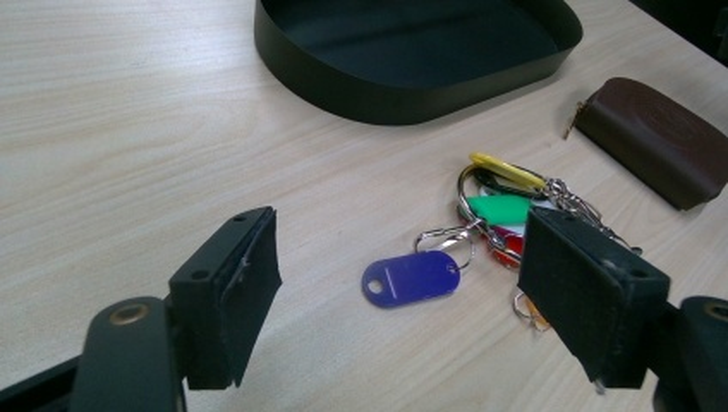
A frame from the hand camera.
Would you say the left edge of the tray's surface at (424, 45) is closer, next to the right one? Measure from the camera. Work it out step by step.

Normal (right, down, forward): (0.27, -0.53, -0.80)
Result: Yes.

